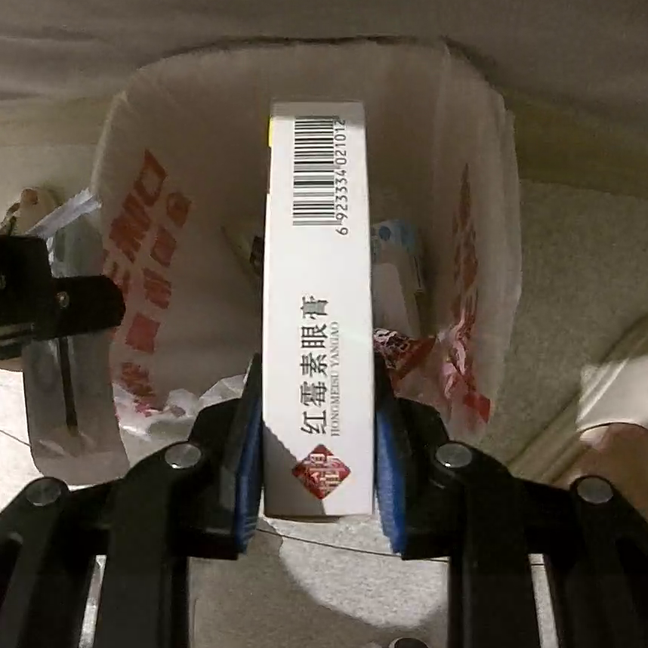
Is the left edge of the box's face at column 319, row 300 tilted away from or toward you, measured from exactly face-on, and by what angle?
away by 1 degree

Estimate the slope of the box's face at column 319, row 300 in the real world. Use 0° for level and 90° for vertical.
12 degrees

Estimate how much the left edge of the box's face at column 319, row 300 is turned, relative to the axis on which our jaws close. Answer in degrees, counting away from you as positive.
1

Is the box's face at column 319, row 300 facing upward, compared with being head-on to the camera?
yes

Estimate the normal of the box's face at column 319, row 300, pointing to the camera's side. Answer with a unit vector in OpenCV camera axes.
x=-0.01, y=-0.12, z=-0.99

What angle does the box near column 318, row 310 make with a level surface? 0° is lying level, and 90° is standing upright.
8 degrees

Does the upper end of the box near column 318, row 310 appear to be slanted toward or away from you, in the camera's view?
away

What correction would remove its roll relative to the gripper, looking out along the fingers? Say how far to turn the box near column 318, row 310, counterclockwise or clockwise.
turn it CW by 1 degree

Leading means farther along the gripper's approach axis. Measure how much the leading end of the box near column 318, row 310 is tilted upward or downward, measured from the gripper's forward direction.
up by 60 degrees

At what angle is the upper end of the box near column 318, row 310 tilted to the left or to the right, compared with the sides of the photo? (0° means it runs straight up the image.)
left by 1 degree

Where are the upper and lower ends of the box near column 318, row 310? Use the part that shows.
column 316, row 102 and column 320, row 517

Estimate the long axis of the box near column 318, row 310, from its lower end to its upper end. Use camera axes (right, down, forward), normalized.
x=-0.01, y=-0.99, z=0.12

